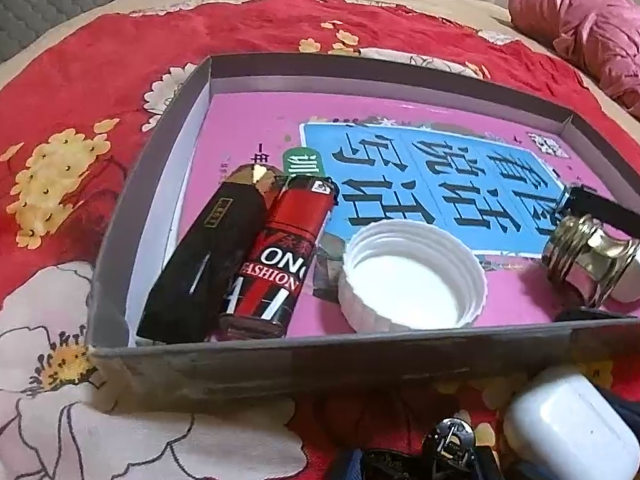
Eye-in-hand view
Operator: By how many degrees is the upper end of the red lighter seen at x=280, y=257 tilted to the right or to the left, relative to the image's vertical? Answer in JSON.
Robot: {"direction": "right", "degrees": 22}
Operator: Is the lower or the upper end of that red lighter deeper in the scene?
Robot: Upper.
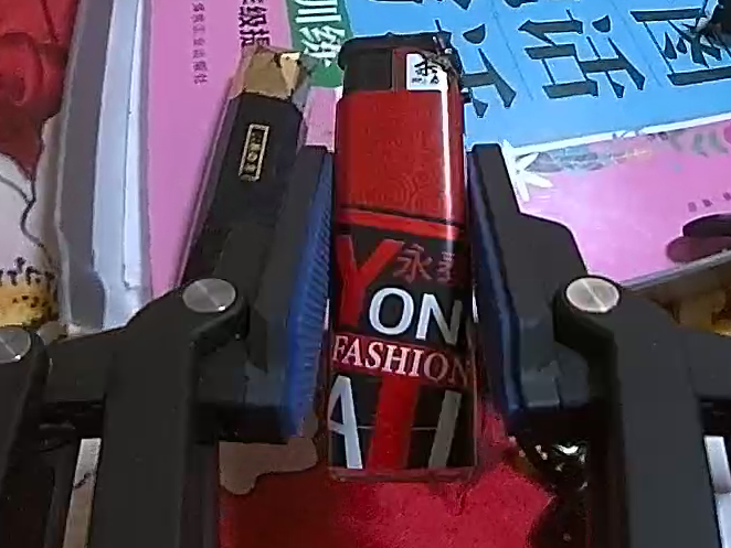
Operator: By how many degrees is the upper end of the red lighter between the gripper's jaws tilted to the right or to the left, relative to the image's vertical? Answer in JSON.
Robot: {"direction": "left", "degrees": 1}
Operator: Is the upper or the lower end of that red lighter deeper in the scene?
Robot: Upper.
